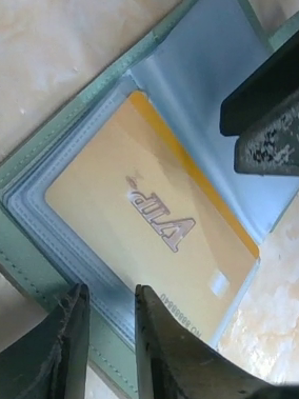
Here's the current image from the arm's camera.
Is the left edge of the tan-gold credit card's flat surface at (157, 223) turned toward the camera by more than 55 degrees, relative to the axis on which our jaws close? nope
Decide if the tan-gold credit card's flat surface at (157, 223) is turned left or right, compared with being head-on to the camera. right
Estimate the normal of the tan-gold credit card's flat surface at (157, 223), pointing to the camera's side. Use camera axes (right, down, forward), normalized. x=0.59, y=-0.11, z=-0.80
